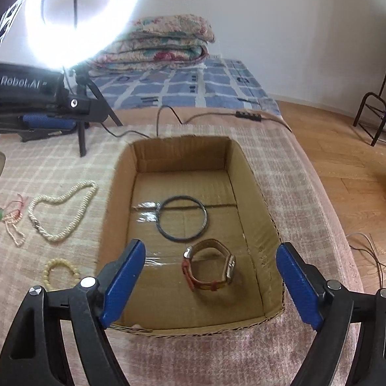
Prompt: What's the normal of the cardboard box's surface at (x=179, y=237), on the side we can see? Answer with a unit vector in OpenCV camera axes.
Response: [0.00, -0.68, -0.74]

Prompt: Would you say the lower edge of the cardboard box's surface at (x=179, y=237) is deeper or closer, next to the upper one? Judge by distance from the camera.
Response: closer

